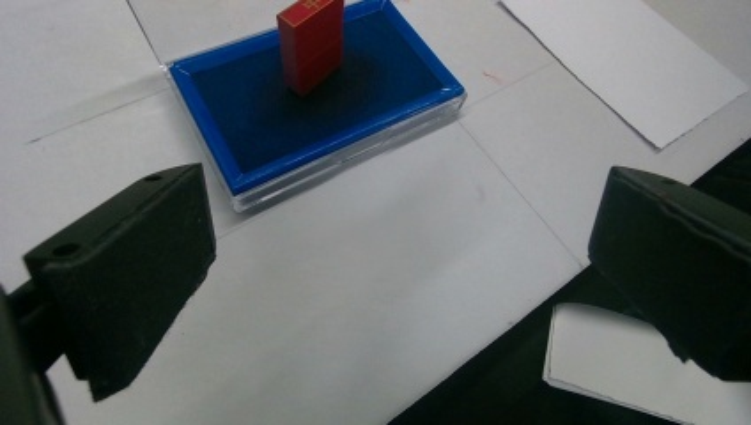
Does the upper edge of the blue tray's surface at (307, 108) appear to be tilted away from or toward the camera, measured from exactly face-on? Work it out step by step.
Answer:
Normal (right, down, forward): (0.09, -0.41, -0.91)
Result: Away
